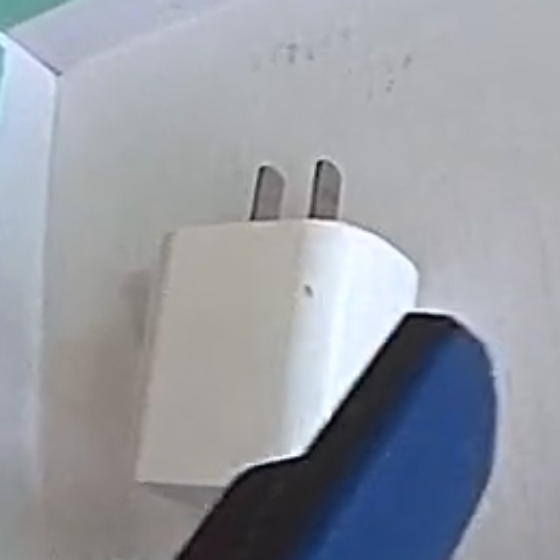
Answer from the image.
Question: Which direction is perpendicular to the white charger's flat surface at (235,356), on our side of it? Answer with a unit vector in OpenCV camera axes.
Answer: (-0.54, -0.34, -0.77)

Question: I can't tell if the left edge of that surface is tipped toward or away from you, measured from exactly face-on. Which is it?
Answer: away

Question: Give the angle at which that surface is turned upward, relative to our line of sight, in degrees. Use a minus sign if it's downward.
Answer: 21

